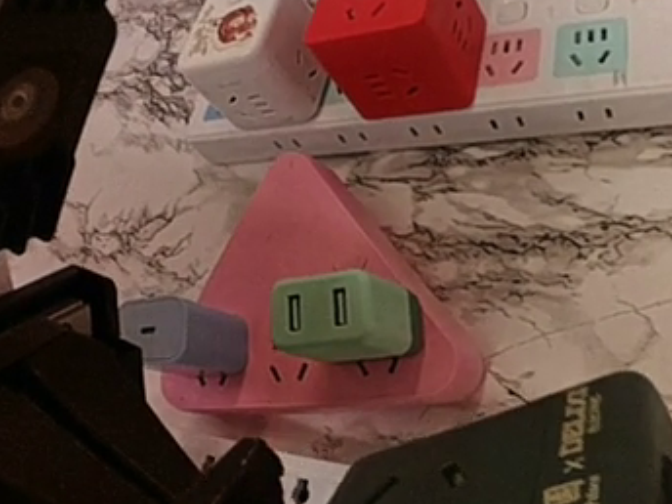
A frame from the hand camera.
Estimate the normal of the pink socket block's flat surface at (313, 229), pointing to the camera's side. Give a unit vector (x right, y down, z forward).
(-0.49, -0.25, -0.83)
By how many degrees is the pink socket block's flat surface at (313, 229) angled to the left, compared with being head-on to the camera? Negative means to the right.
33
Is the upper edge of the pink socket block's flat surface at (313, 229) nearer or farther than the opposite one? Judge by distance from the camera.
Farther.
